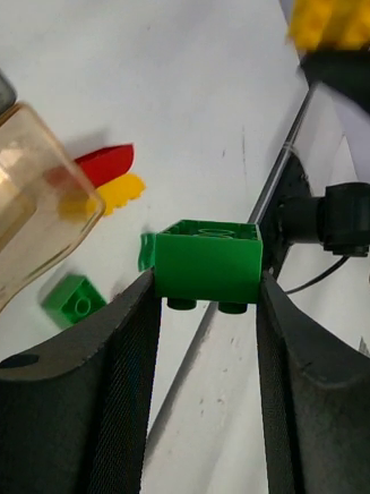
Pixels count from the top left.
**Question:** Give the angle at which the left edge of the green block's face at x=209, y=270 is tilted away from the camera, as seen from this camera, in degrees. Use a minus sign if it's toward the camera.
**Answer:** 6

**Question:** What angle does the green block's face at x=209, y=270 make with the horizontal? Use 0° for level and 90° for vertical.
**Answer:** 61 degrees.

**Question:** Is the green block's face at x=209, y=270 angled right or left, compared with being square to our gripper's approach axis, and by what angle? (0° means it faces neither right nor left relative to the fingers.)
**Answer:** 5 degrees left.

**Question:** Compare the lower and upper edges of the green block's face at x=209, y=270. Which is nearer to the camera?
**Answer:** Upper.

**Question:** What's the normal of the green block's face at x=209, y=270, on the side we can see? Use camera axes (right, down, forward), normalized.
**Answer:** x=-0.16, y=0.18, z=-0.97

